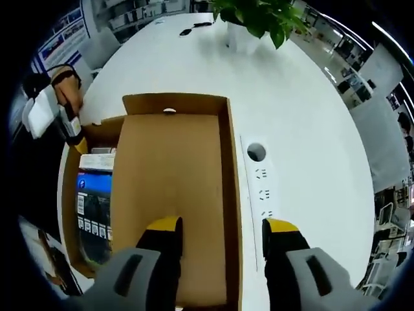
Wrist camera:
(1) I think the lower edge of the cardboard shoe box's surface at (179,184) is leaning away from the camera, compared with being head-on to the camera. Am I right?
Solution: No.
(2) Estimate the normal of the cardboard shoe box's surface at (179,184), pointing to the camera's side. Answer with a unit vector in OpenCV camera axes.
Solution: x=0.11, y=-0.35, z=-0.93
